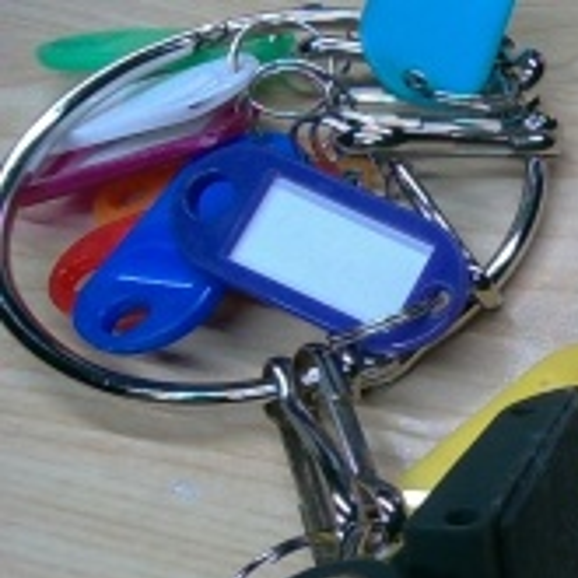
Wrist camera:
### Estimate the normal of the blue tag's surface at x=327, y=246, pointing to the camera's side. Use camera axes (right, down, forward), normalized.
[-0.52, -0.30, -0.80]

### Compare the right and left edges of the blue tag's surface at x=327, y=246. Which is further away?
left

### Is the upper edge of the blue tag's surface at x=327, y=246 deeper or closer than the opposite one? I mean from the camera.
deeper

